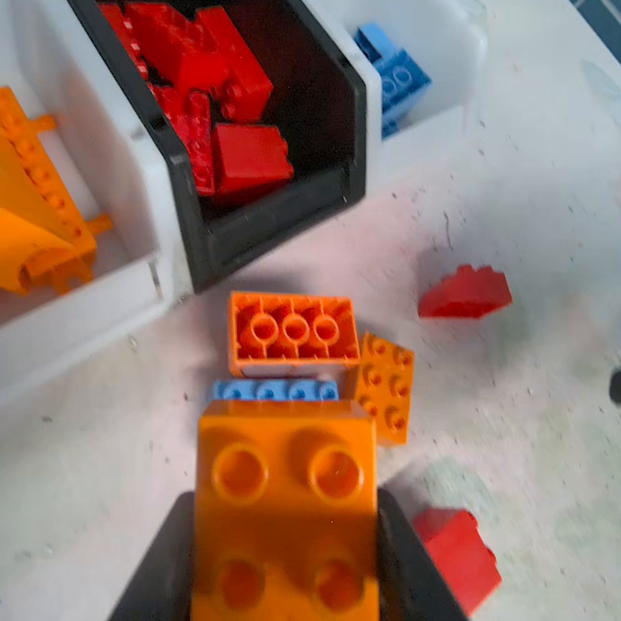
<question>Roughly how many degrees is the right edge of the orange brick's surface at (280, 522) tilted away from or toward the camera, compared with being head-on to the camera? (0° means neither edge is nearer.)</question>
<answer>away from the camera by 1 degree</answer>
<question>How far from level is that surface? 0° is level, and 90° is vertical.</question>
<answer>24 degrees</answer>
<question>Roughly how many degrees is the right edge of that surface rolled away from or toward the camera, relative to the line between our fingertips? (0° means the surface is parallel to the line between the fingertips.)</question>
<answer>away from the camera by 2 degrees</answer>
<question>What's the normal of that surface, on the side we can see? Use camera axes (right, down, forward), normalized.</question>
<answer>x=0.08, y=-0.04, z=-1.00</answer>
